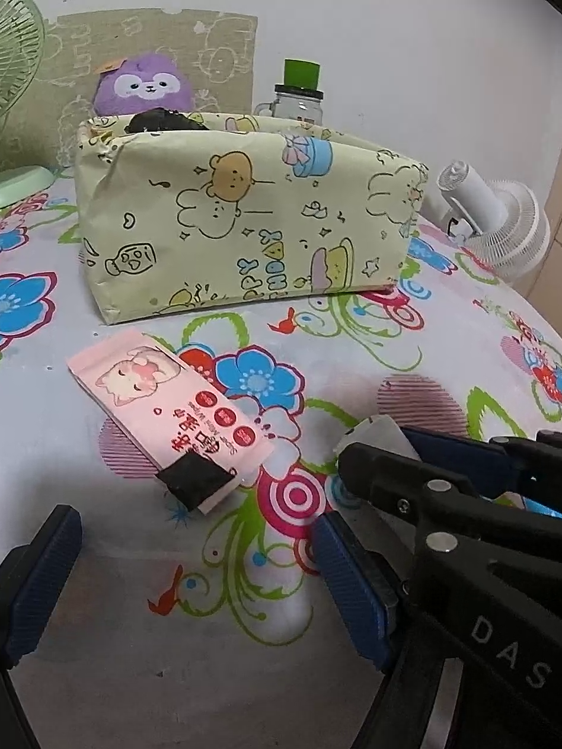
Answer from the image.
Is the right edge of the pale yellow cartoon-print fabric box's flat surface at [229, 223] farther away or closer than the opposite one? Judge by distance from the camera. Farther away.
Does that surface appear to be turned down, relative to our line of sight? Yes.
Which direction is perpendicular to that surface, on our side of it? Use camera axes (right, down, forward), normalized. (0.39, 0.74, -0.54)
